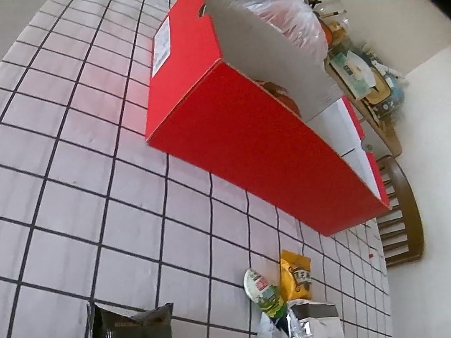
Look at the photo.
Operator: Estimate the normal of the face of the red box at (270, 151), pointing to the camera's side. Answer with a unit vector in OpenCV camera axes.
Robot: (-0.01, 0.81, -0.59)
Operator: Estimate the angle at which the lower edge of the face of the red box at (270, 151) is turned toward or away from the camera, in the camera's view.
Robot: 51° away
